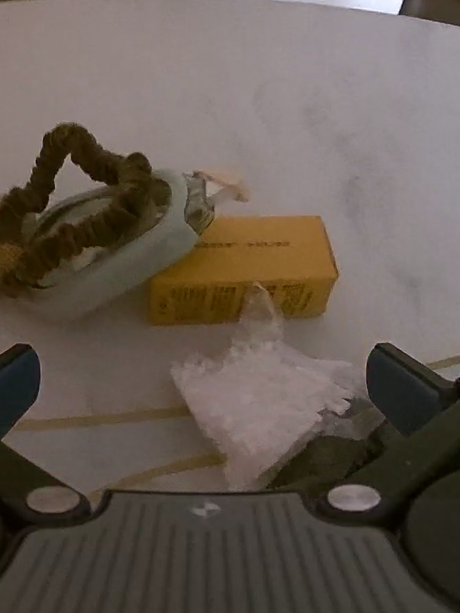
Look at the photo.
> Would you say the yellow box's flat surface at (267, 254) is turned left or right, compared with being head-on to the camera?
right
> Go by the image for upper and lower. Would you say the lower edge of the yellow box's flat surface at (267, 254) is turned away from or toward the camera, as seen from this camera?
toward
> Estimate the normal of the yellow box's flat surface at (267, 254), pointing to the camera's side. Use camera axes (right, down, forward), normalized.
x=0.17, y=-0.42, z=-0.89
